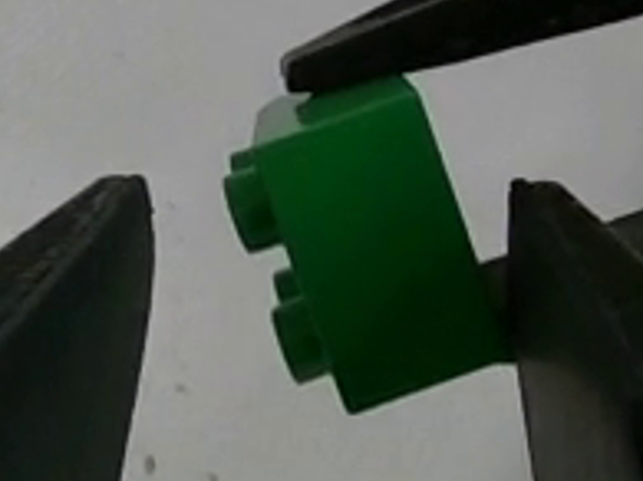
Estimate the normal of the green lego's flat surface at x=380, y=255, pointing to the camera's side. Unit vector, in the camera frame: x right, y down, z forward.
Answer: [0.07, 0.23, -0.97]
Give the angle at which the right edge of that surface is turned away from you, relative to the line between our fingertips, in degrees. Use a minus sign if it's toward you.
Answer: 6
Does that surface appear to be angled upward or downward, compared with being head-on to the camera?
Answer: Down
